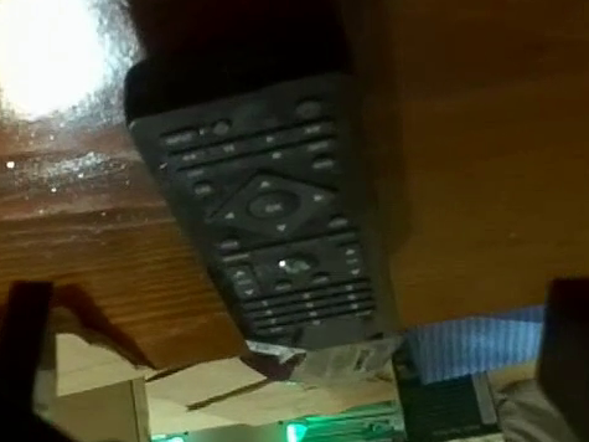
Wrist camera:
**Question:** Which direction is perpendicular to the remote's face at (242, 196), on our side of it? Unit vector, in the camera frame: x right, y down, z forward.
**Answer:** x=0.15, y=0.84, z=-0.52

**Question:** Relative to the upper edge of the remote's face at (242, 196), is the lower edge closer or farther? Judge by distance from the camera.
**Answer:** farther

